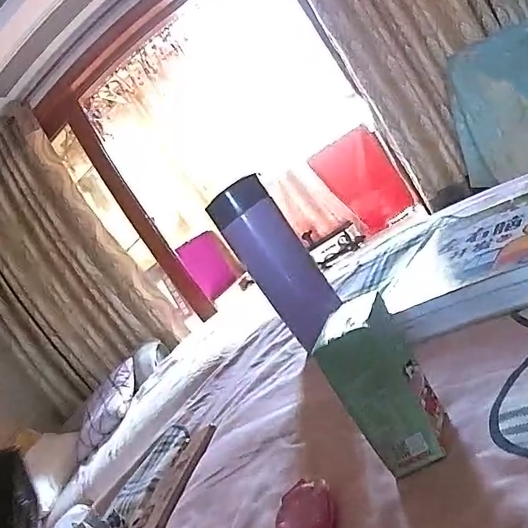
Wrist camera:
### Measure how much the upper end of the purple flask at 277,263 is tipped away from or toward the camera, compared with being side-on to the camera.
Toward by 6°.

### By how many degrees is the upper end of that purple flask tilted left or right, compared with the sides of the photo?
Left by 33°.

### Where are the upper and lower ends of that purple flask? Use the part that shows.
230,185 and 328,340

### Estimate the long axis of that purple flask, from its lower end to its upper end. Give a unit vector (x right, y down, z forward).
(-0.56, -0.82, -0.08)

